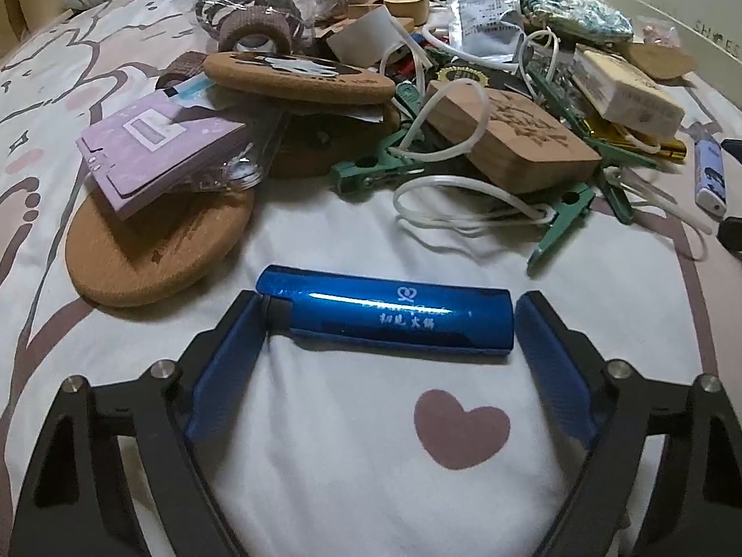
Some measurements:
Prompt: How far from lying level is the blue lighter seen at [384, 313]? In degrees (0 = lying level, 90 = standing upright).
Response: 0 degrees

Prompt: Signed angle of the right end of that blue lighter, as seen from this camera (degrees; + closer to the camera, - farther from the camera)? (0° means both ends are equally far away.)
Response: 2

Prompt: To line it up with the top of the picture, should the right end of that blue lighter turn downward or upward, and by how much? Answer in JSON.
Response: {"turn": "up", "degrees": 7}

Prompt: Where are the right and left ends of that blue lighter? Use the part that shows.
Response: [515, 325] and [254, 291]

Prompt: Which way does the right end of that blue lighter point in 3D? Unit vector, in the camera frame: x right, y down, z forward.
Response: (0.99, 0.13, -0.08)

